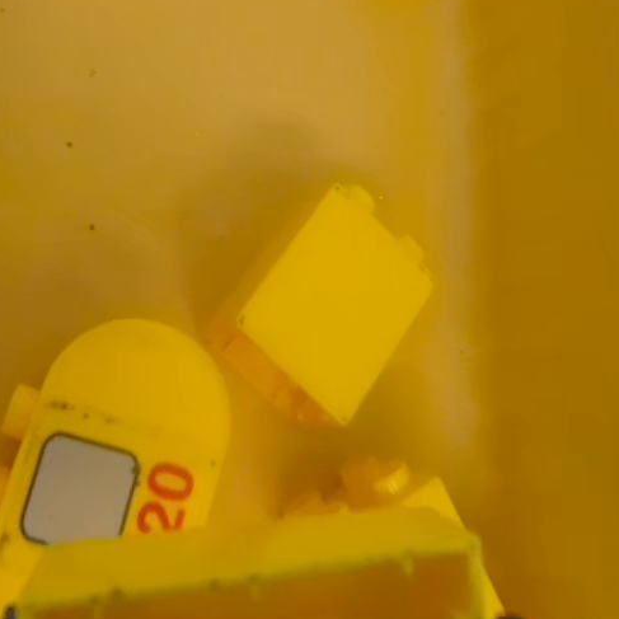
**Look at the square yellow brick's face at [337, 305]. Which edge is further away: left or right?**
Right

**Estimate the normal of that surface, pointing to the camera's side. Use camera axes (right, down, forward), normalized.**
x=0.35, y=-0.08, z=-0.93

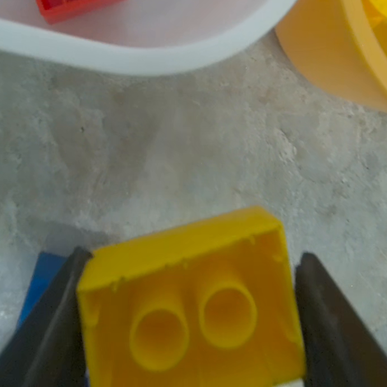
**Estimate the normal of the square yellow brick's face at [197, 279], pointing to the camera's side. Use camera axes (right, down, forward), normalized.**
x=0.15, y=0.15, z=-0.98

